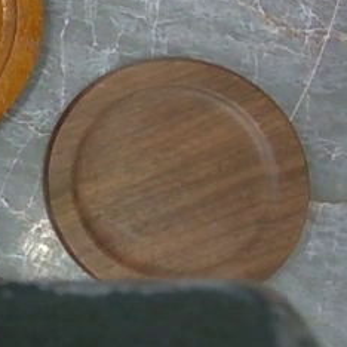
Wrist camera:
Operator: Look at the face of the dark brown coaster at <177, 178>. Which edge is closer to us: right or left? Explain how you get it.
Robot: Normal (right, down, forward): x=0.25, y=0.05, z=-0.97
Result: the left edge
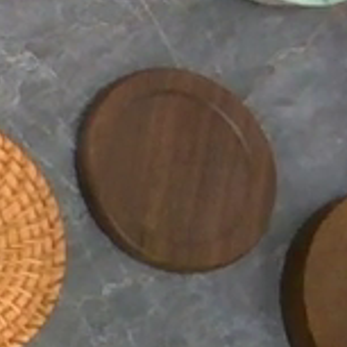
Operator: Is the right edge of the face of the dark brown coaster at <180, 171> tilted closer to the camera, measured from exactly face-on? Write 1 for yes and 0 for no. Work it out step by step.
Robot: Normal (right, down, forward): x=0.63, y=-0.30, z=-0.72
Result: 0
